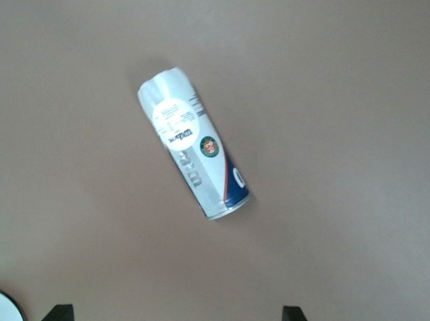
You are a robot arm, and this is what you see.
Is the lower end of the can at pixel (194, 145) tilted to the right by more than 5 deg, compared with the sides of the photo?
yes

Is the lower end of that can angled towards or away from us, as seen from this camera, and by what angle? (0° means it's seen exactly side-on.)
away by 2 deg

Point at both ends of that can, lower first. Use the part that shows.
(231, 211) and (155, 76)

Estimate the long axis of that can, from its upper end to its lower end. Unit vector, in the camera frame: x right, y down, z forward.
(0.49, 0.87, 0.10)

